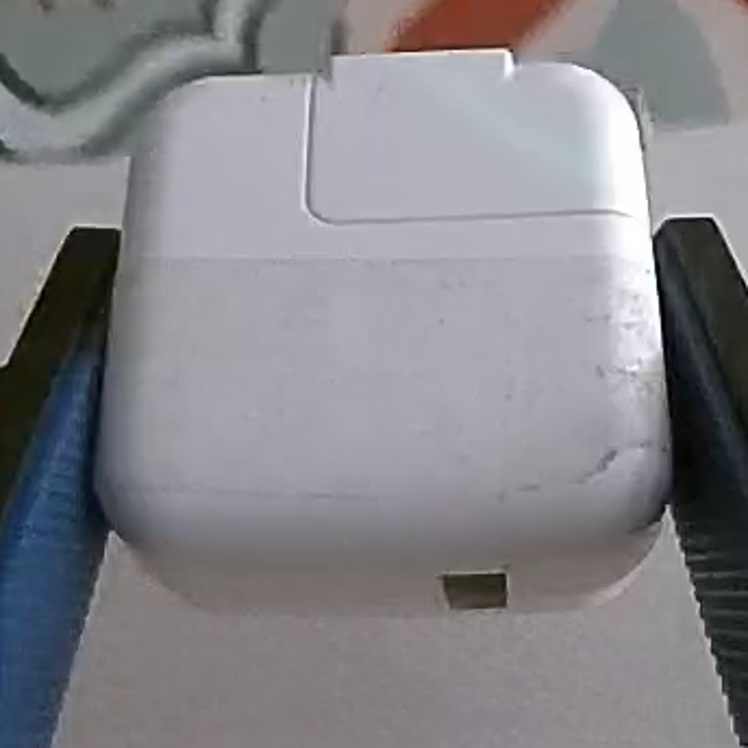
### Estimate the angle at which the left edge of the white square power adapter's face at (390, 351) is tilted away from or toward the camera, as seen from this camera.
4 degrees away from the camera.

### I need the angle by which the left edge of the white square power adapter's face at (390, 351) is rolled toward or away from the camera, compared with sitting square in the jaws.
4 degrees away from the camera.

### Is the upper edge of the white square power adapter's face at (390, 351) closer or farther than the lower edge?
Farther.

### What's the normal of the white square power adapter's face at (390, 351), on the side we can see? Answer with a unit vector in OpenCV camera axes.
[-0.08, -0.33, -0.94]

